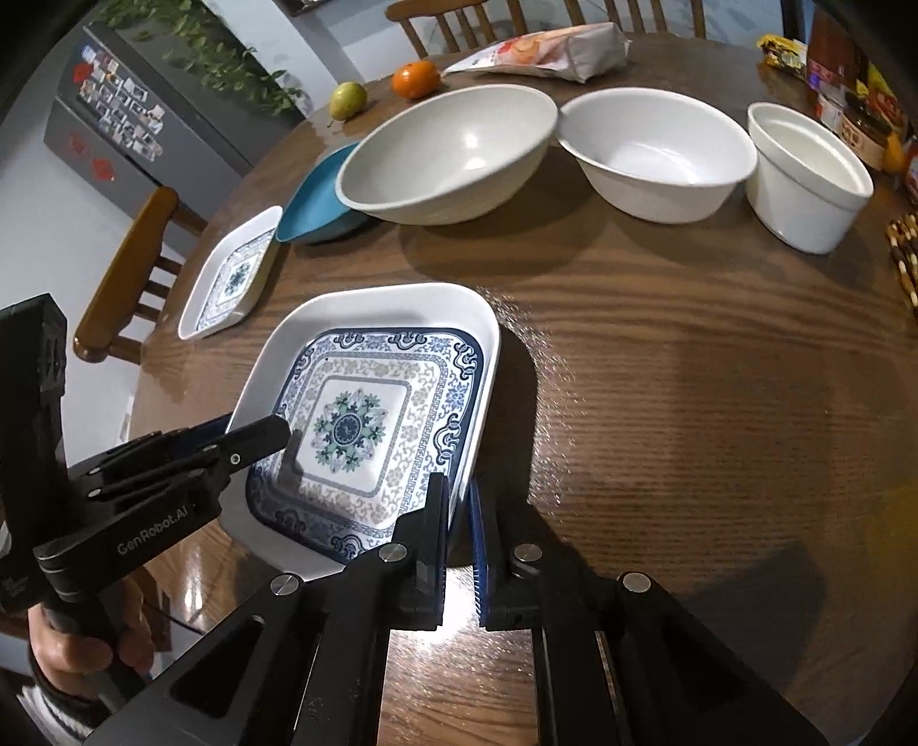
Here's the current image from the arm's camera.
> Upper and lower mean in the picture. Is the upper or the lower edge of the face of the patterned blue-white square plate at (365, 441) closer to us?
The lower edge.
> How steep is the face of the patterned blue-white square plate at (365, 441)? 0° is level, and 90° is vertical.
5 degrees.
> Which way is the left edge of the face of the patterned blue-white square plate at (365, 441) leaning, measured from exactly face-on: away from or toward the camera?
Away from the camera.
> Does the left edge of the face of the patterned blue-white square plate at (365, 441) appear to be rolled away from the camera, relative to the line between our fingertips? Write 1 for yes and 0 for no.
1
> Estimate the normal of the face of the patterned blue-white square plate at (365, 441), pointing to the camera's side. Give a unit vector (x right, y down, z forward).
[-0.32, -0.47, -0.82]
